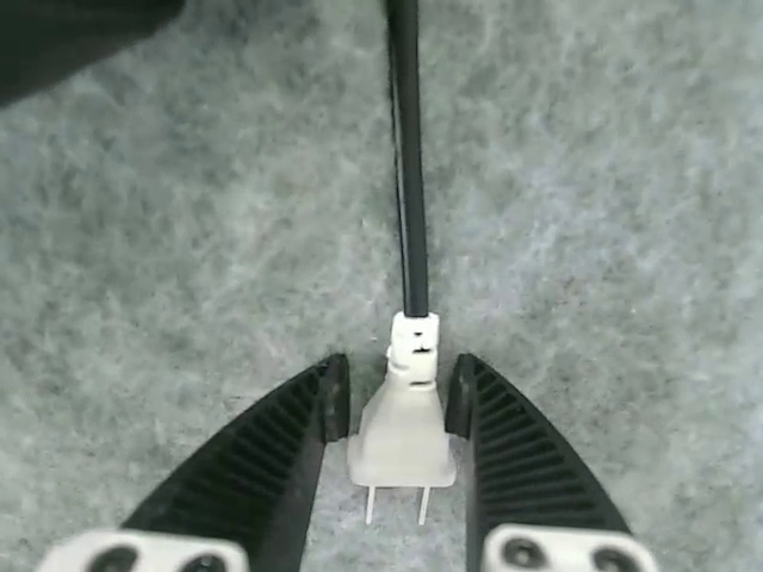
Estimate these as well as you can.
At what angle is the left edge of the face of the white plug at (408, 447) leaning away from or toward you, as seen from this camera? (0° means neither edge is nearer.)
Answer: 3 deg toward
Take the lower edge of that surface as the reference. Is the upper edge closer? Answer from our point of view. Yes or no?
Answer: Yes
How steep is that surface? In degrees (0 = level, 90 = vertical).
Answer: 6 deg
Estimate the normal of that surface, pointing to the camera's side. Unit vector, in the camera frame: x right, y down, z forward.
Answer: [0.00, 0.28, -0.96]
